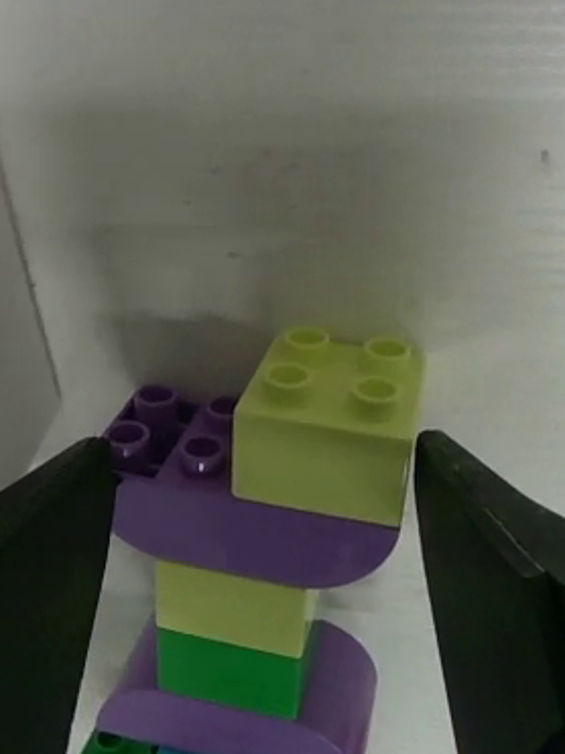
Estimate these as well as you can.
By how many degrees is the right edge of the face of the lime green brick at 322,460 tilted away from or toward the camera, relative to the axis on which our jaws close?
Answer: Toward by 11 degrees.
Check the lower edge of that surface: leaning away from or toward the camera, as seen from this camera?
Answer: Away.
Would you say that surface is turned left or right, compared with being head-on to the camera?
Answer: Left.
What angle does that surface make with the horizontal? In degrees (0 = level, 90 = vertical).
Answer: 10 degrees.
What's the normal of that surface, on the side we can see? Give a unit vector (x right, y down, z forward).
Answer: x=-0.21, y=0.46, z=-0.86
